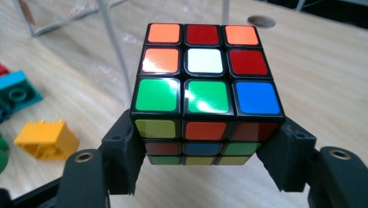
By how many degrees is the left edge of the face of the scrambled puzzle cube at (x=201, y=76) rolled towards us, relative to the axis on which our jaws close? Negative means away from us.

0

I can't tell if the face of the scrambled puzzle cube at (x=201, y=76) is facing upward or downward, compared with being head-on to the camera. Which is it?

upward

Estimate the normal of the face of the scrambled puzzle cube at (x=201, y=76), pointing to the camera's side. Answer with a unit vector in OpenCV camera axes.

(0.01, -0.50, -0.87)

